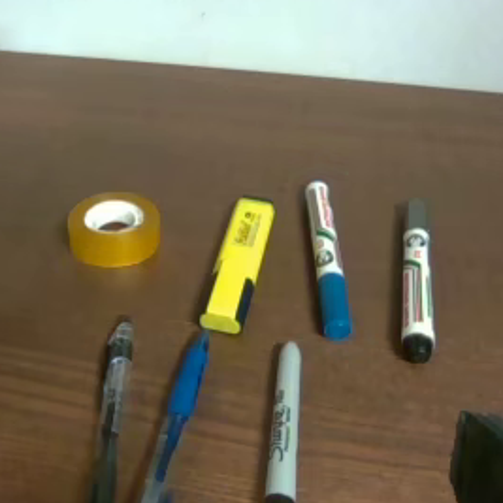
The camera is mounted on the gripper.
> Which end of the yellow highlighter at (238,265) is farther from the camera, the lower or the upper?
The upper end.
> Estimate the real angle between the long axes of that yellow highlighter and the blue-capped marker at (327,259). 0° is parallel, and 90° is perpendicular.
11°.
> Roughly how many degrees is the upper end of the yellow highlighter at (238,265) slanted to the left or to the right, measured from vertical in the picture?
16° to the right.
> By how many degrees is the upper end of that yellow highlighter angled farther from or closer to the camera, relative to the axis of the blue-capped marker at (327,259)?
1° farther from the camera.
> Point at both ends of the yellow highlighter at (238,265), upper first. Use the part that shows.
(258,199) and (218,332)
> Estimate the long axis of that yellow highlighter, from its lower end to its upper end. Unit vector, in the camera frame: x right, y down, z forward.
x=0.17, y=-0.62, z=0.76
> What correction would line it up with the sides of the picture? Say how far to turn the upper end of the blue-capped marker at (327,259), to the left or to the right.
Turn it 9° to the right.
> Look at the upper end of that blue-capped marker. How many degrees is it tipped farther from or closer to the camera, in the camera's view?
48° farther from the camera.
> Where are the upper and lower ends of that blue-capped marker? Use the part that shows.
(315,181) and (340,339)
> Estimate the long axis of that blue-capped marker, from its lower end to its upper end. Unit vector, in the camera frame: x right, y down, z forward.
x=-0.01, y=-0.67, z=0.74
